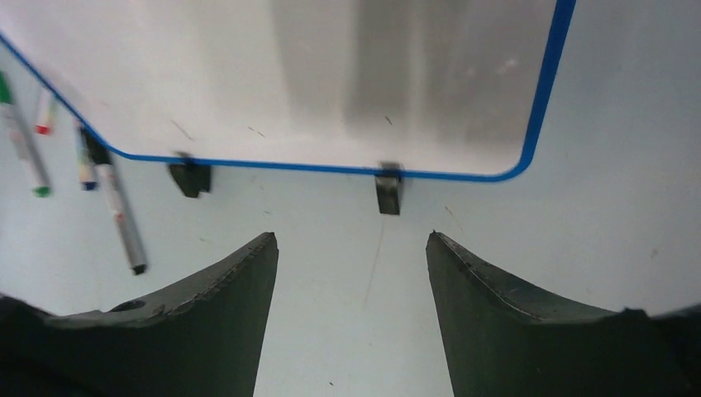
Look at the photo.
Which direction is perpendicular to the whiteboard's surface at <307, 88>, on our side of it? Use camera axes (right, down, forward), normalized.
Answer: x=-0.26, y=0.77, z=-0.59
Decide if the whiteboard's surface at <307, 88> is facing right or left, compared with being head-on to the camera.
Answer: left
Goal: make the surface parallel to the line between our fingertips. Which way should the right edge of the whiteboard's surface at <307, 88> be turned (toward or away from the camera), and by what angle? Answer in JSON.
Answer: {"turn": "away", "degrees": 15}
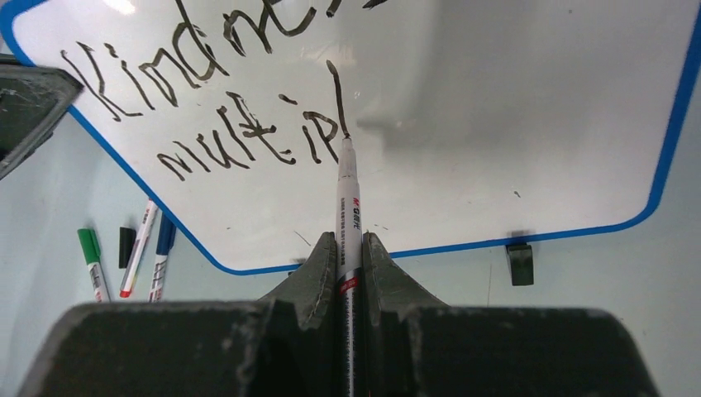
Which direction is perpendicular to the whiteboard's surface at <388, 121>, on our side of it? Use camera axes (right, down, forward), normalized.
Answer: x=-0.13, y=0.67, z=-0.73
